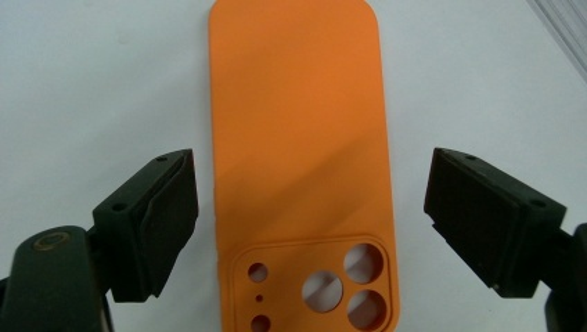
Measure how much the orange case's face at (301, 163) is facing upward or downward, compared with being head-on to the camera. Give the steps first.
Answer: Normal (right, down, forward): [0.13, -0.08, -0.99]
Result: 5 deg up.
